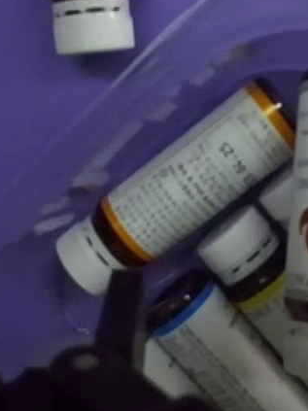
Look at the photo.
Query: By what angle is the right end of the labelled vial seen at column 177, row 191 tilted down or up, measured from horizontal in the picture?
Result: 38 deg up
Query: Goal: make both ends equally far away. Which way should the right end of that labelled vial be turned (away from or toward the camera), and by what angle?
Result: Turn it 11 deg away from the camera
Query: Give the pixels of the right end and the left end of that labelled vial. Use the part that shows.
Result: column 286, row 106 and column 68, row 275
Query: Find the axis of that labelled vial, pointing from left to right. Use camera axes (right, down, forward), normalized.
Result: (0.77, -0.60, -0.22)
